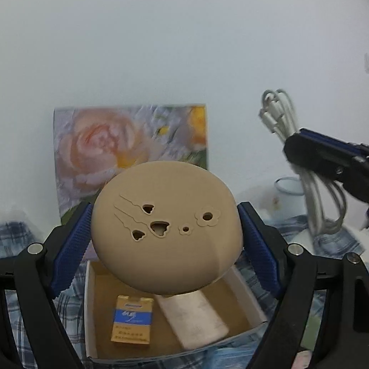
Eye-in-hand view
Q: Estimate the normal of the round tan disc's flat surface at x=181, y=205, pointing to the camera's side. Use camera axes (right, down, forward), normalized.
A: x=0.10, y=-0.63, z=-0.77
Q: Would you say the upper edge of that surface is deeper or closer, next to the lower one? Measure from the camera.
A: Deeper.
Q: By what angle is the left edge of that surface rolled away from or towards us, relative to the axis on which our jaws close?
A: 1 deg towards us.
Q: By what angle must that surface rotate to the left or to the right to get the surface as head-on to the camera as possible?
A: Turn it 6 deg to the left.
